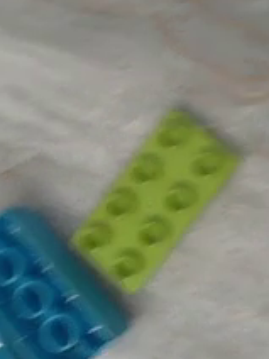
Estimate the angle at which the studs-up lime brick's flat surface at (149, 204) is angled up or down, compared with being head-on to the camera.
down by 3°
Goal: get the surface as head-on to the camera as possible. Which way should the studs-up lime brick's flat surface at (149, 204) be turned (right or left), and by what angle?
turn it right by 18°
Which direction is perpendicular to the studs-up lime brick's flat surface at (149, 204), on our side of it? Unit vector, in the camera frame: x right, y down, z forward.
(-0.33, 0.01, -0.94)
